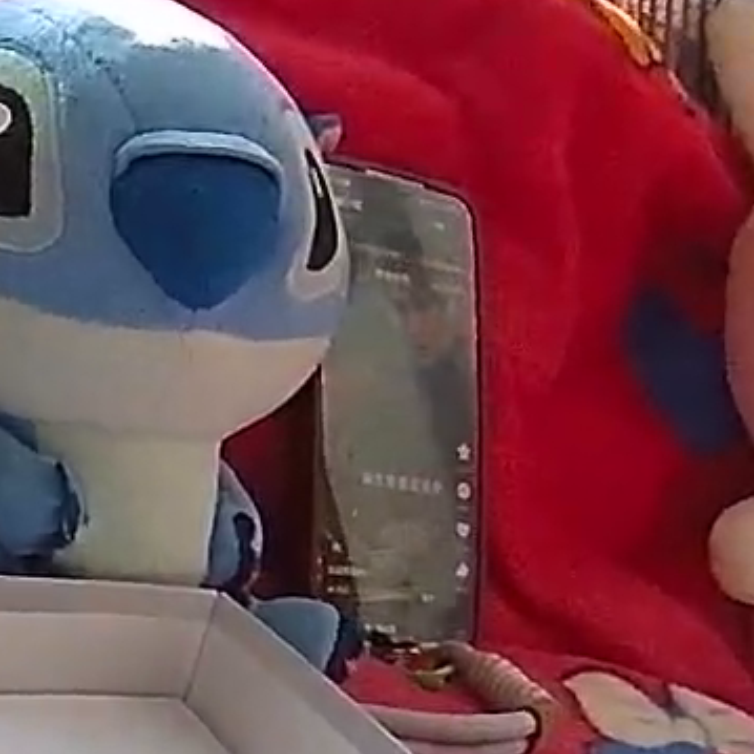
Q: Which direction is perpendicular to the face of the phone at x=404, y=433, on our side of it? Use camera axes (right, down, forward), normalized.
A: x=0.63, y=-0.09, z=-0.77
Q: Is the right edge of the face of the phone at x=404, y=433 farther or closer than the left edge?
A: farther
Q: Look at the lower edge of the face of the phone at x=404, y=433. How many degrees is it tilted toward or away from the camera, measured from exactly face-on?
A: 4° toward
